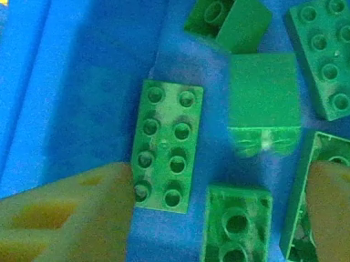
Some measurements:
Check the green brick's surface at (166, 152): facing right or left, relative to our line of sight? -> Left
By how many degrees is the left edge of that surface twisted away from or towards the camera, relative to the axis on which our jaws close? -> Away from the camera by 1 deg
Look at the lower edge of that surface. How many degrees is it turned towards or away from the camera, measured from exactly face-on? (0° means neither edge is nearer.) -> Away from the camera by 8 deg
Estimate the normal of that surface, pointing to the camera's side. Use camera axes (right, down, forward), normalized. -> (-0.15, 0.08, -0.99)
